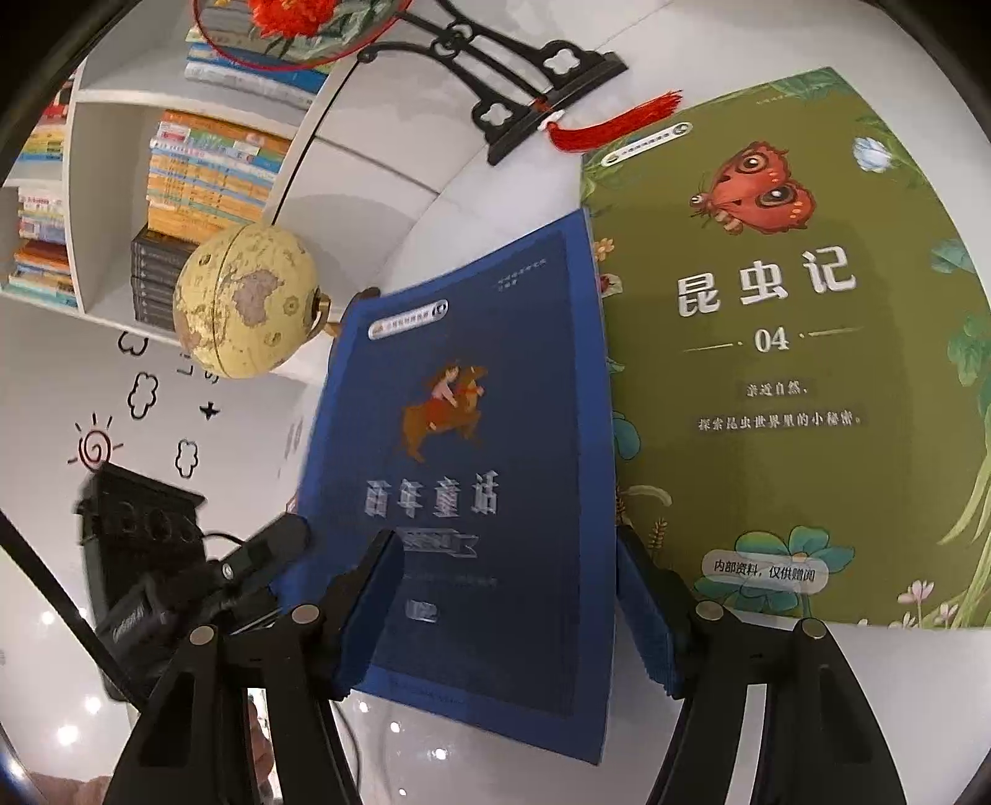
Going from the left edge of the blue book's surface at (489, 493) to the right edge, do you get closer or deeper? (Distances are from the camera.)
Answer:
Closer
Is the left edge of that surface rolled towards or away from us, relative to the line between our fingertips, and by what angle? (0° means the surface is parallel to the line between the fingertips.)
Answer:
32 deg away from us
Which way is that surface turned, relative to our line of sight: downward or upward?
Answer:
Upward
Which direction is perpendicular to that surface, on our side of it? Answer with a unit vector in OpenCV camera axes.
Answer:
(-0.54, -0.38, -0.75)
